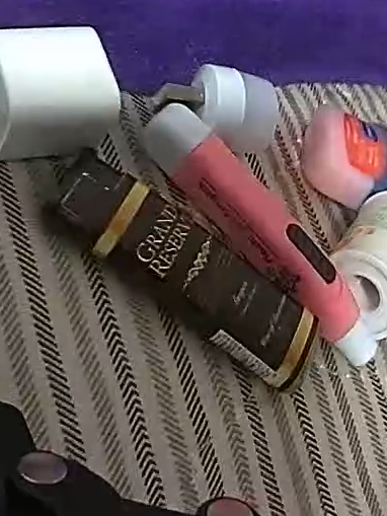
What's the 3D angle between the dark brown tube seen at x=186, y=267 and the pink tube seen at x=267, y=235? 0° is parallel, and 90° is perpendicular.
10°
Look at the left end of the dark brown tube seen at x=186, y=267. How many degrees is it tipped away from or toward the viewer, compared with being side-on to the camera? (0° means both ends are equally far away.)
10° toward
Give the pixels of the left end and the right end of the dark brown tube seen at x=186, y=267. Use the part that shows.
x=64, y=168 and x=303, y=370
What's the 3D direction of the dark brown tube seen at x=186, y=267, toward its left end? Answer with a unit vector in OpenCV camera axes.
(-0.77, -0.62, -0.15)
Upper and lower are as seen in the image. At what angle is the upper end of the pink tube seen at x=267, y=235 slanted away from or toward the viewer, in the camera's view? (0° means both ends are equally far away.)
5° toward
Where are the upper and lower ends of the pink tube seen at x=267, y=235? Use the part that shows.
x=149, y=122 and x=374, y=355
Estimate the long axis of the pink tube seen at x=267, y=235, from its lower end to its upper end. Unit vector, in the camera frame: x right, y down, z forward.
(-0.72, -0.70, -0.01)
